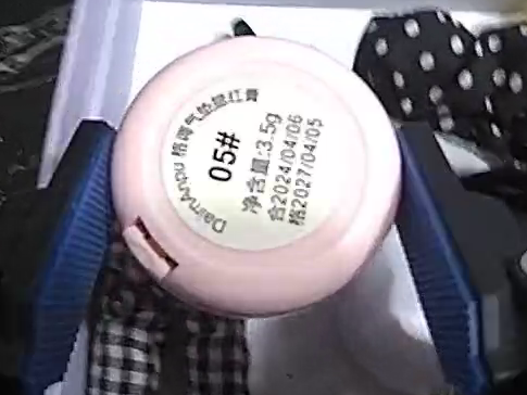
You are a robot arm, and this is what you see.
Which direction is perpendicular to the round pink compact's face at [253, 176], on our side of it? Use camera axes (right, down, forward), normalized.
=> [0.04, -0.21, -0.98]
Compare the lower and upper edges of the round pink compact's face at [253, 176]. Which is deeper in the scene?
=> Upper.
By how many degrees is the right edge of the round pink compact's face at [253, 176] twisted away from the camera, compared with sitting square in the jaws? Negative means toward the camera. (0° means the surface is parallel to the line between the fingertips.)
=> 1
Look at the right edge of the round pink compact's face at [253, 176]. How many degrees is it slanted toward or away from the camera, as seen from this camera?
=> 1° away.
